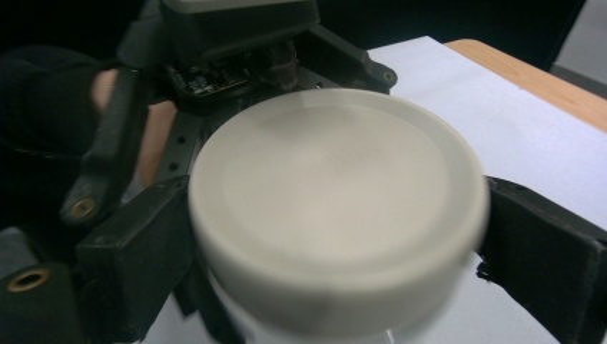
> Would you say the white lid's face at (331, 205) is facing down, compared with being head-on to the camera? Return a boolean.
false
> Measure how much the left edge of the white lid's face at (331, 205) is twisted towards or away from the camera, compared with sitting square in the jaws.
3 deg away
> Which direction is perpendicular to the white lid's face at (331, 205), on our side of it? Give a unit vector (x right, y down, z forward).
x=-0.04, y=-0.69, z=-0.73
